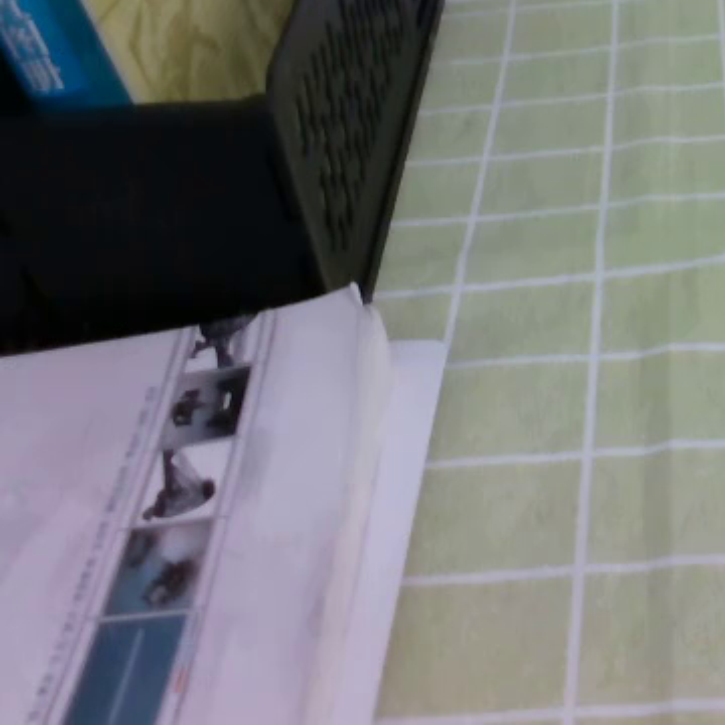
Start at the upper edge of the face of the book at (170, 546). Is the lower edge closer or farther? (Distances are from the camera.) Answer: closer
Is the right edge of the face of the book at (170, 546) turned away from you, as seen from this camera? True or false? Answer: false
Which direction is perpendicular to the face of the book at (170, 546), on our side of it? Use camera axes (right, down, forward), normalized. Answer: x=-0.28, y=-0.69, z=-0.66
